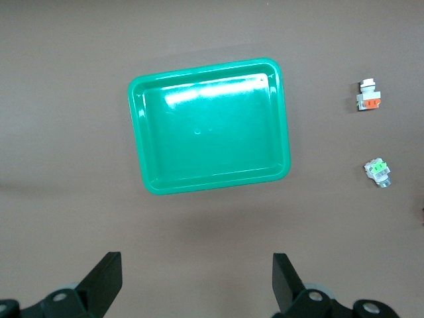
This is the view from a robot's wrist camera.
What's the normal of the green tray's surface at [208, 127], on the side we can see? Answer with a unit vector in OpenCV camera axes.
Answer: [-0.04, 0.13, -0.99]
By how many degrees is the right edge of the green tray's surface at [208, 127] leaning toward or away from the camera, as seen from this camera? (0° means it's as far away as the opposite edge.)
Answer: 3° toward the camera.
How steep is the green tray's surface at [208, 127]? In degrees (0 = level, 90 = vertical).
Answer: 0°.
